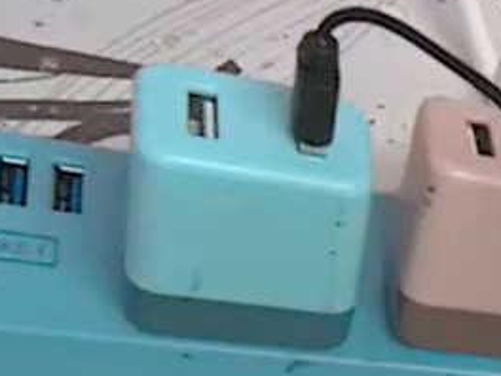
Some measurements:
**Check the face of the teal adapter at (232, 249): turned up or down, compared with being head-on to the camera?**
down

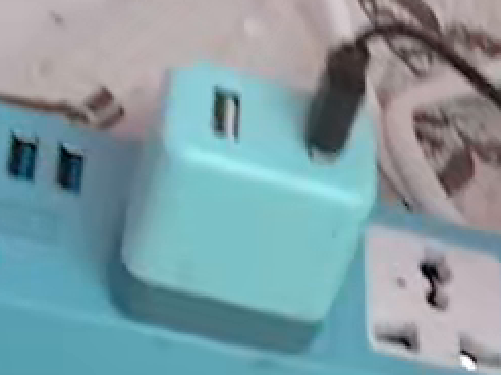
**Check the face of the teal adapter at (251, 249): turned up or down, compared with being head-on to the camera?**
down

